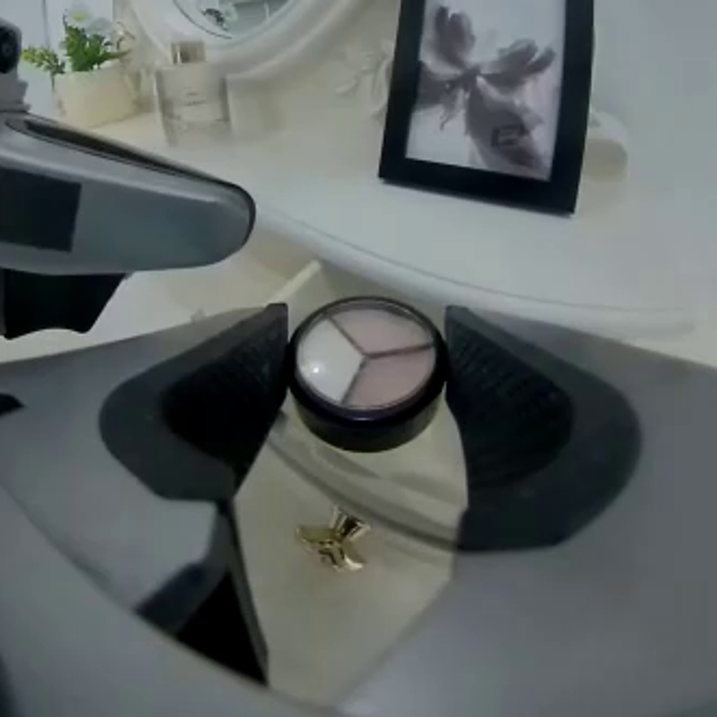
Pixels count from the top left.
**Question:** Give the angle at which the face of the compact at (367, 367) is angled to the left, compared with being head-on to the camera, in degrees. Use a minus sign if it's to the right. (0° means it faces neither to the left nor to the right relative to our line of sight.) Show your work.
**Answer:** Normal (right, down, forward): x=-0.07, y=-0.16, z=-0.99
Result: 3

